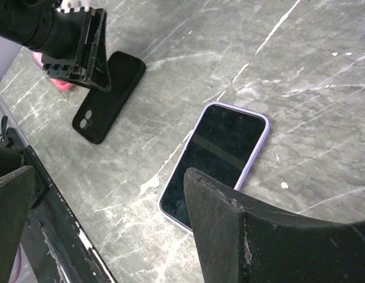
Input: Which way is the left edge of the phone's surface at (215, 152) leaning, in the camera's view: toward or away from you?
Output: away
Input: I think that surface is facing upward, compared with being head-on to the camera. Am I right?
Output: yes
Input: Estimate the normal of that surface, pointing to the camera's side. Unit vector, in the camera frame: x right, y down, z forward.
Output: (-0.37, -0.25, -0.89)
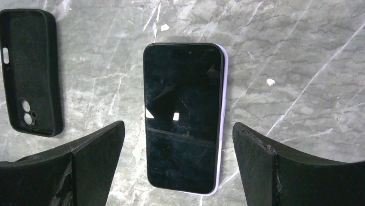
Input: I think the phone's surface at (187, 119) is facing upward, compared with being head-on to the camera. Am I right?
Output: no
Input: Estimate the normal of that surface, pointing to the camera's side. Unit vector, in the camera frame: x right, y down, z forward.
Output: (-0.27, 0.20, -0.94)
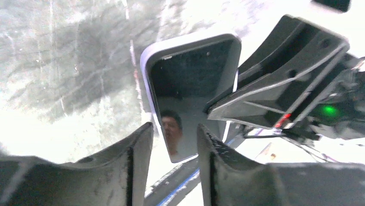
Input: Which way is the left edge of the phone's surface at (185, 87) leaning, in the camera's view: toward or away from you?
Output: toward
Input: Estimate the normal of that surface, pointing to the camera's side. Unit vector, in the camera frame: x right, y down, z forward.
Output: (0.41, 0.61, -0.68)
